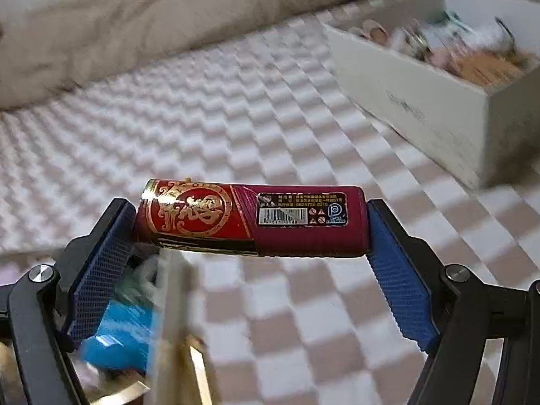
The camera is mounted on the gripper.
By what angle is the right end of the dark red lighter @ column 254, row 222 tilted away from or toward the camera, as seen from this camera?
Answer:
Toward the camera by 4°.
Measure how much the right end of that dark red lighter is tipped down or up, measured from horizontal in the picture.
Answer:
Down by 4°.
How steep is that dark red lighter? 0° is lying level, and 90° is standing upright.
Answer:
16°.
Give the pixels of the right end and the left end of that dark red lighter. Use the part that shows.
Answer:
column 371, row 226 and column 137, row 209
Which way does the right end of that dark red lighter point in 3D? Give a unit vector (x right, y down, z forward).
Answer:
x=1.00, y=0.07, z=-0.02
